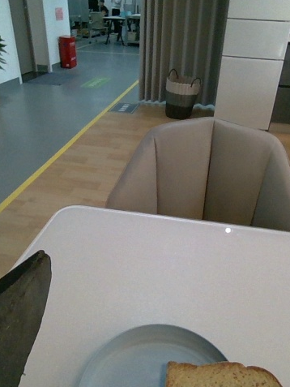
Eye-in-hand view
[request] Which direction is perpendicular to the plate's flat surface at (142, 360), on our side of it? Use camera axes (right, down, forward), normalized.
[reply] x=-0.02, y=-0.89, z=-0.45
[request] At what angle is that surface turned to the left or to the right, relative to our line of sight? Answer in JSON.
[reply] {"direction": "left", "degrees": 2}
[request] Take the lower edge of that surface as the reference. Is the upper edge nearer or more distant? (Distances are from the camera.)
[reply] More distant
